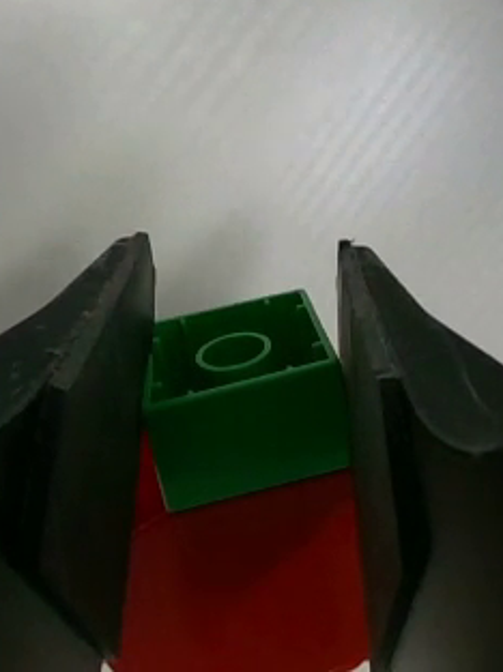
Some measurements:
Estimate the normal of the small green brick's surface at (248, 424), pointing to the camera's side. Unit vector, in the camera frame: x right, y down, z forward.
[0.11, 0.28, -0.95]

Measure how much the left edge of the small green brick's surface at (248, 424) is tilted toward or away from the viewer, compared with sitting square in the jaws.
8° toward

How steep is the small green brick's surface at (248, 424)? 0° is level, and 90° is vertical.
13°

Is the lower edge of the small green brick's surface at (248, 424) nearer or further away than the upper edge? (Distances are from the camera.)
Further away

